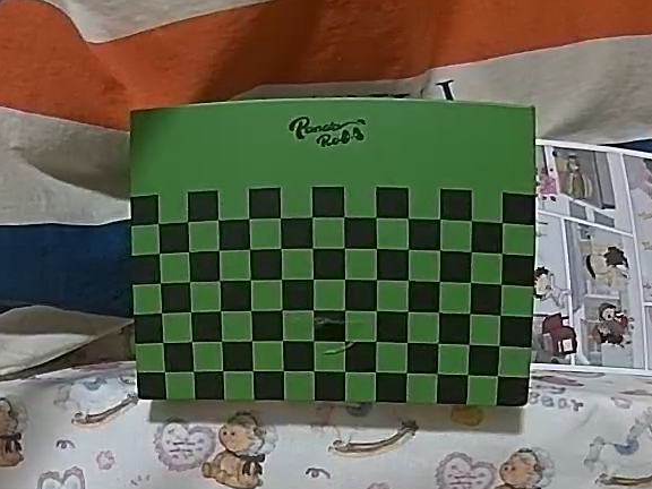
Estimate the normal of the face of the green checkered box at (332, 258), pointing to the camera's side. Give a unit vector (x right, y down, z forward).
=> [-0.05, -0.01, -1.00]
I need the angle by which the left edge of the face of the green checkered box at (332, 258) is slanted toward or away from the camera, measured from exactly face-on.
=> 3° away
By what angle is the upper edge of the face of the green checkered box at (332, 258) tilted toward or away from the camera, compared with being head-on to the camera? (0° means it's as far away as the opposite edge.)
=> 1° toward
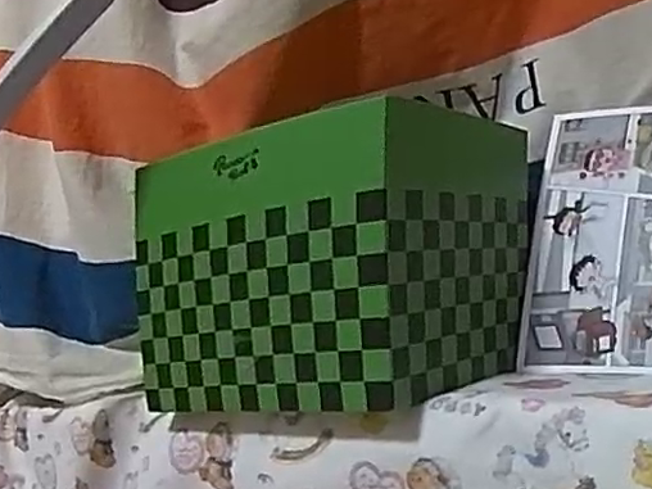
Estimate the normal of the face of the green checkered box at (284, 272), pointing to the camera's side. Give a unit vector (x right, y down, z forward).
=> [-0.64, 0.02, -0.77]
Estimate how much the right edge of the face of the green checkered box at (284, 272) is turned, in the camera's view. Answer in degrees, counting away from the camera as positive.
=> -43
